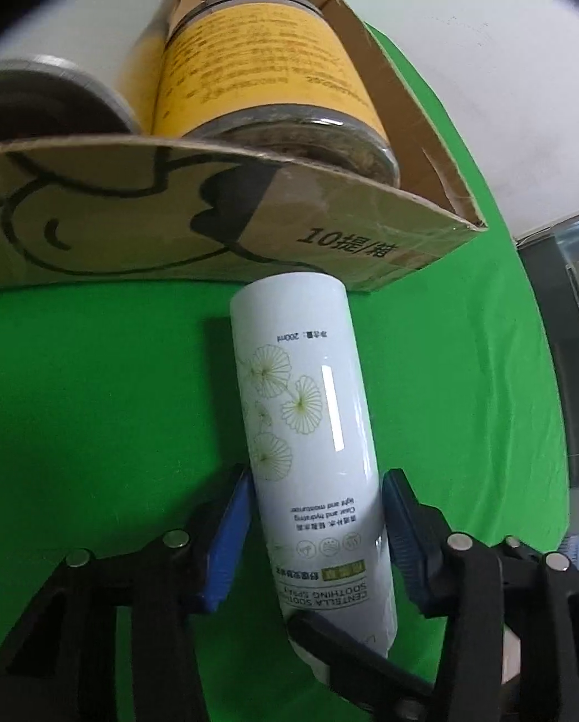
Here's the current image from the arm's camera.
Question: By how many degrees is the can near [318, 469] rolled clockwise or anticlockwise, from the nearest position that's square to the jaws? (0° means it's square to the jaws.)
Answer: Anticlockwise by 13°.

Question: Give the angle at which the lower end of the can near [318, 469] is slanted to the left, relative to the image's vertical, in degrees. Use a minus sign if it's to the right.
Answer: -12

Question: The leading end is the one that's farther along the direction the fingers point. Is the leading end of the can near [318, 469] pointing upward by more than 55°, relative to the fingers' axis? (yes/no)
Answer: Yes.

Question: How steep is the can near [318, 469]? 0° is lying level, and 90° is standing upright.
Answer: 3°.

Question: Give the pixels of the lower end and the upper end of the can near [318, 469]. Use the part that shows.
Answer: [362, 660] and [278, 275]

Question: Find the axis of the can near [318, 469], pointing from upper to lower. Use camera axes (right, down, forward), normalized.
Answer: [0.19, 0.96, -0.22]

